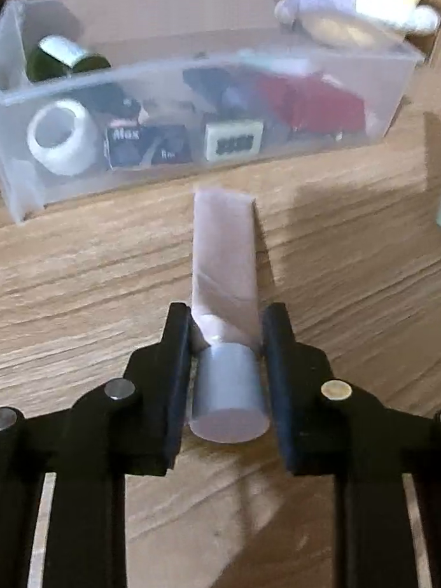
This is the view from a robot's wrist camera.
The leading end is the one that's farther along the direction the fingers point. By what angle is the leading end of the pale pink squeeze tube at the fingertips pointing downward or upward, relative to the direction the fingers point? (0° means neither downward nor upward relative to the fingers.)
Upward by 15 degrees

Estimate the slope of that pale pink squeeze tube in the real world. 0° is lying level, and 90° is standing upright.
18 degrees

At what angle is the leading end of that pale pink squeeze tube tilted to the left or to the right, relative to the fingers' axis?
To the left by 2 degrees

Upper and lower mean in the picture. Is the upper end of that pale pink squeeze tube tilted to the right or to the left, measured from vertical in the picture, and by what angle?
To the left by 4 degrees

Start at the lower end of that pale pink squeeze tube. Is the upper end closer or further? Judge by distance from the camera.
Further

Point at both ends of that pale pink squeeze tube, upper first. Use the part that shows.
(219, 189) and (234, 442)

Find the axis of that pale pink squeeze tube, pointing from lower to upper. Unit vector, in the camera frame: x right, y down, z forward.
x=-0.03, y=-0.66, z=0.75

